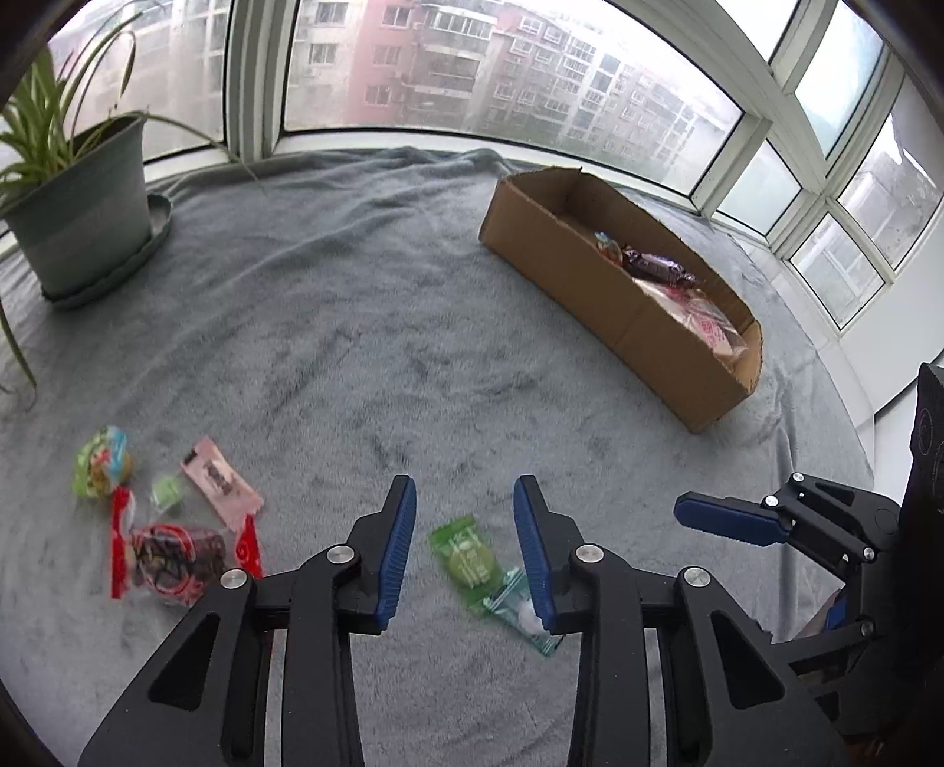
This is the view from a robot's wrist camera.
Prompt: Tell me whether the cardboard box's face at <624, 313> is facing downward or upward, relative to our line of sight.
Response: Down.

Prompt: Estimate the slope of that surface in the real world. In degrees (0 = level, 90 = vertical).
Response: 85°.

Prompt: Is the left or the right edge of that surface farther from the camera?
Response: Left.

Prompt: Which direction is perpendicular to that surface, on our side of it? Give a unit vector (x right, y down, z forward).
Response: [-0.67, 0.55, -0.50]

